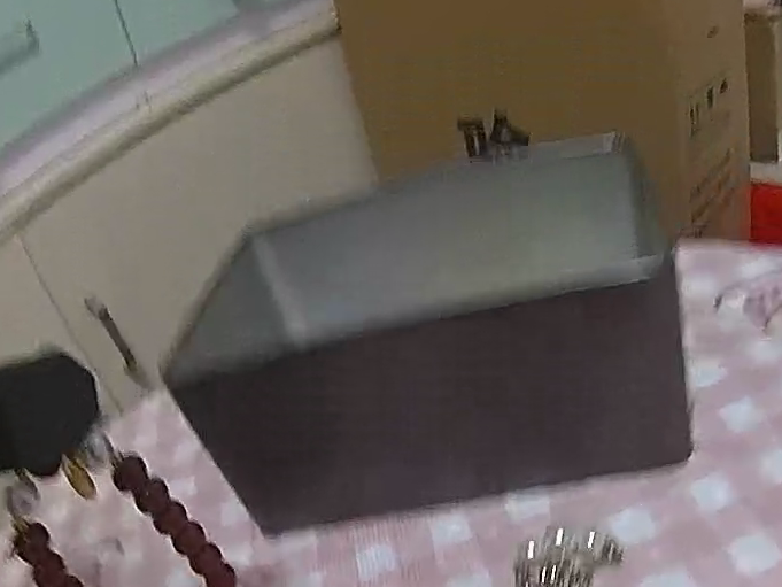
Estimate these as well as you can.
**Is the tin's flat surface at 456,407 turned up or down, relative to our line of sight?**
down

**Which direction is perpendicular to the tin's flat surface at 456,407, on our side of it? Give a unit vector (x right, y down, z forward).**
x=-0.13, y=0.50, z=-0.85

